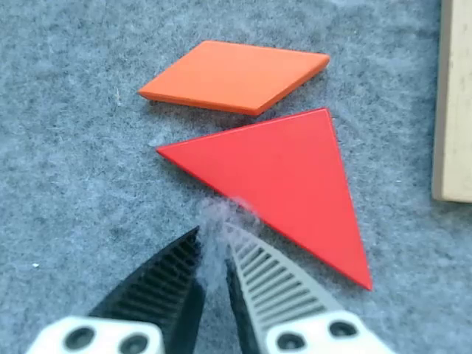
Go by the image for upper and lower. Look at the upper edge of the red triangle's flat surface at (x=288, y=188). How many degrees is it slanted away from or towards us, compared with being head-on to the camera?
Away from us by 1 deg.
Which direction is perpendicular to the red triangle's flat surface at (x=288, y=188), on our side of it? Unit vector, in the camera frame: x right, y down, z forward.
[-0.13, -0.05, -0.99]
